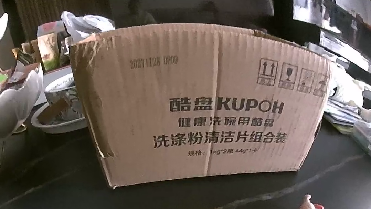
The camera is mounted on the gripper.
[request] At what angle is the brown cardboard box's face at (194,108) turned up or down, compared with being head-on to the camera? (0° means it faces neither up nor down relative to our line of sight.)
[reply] down by 27°
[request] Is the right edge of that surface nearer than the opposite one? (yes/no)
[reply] no
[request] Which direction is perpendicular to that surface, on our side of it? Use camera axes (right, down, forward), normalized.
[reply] [0.20, 0.43, -0.88]
